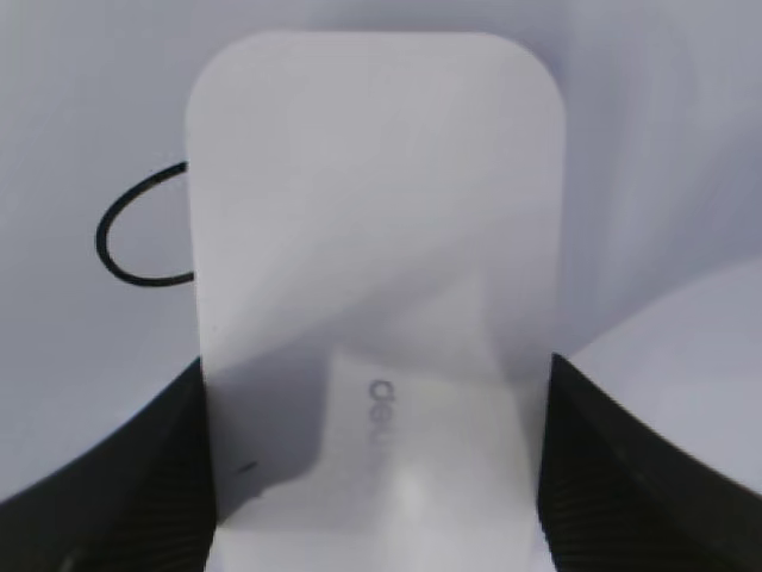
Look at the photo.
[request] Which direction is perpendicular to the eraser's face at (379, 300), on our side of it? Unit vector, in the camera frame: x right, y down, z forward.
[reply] [0.03, 0.27, -0.96]
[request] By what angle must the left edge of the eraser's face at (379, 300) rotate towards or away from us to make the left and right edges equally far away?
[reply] Turn it 2 deg away from us
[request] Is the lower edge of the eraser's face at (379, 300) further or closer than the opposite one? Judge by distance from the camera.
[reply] Further
